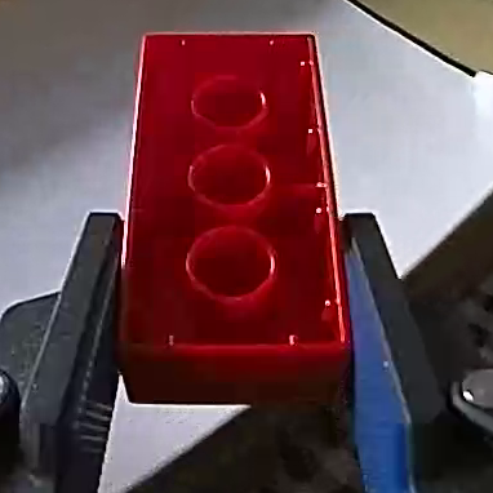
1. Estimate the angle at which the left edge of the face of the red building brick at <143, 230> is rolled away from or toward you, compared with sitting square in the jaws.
away from me by 1°
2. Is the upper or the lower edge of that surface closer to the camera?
the lower edge
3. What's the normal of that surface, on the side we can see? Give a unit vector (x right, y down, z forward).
x=0.00, y=-0.54, z=-0.84
